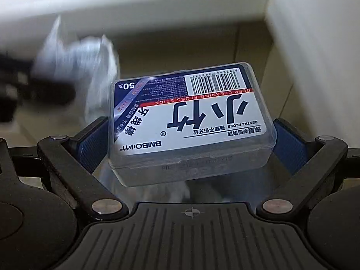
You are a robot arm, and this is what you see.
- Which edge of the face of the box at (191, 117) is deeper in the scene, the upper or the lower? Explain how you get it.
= Normal (right, down, forward): [-0.07, -0.47, -0.88]
Result: Upper.
